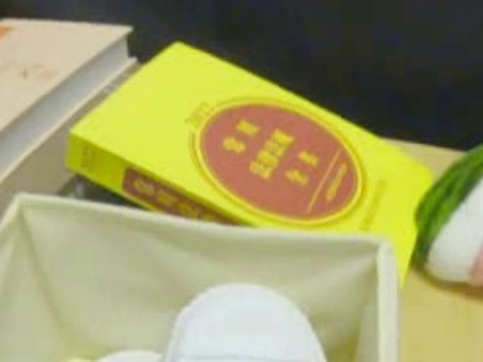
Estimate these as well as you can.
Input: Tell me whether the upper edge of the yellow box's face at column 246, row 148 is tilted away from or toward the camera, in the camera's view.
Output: away
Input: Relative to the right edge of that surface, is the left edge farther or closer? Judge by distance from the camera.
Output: closer
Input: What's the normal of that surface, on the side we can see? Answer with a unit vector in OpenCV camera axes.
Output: x=0.30, y=-0.64, z=-0.71
